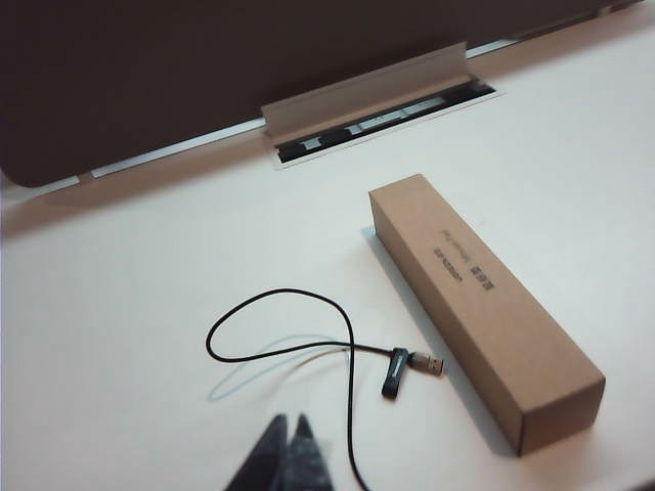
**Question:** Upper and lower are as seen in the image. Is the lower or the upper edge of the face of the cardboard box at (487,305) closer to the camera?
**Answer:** The lower edge

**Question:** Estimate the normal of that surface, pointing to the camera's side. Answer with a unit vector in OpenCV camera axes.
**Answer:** x=-0.20, y=-0.72, z=-0.66

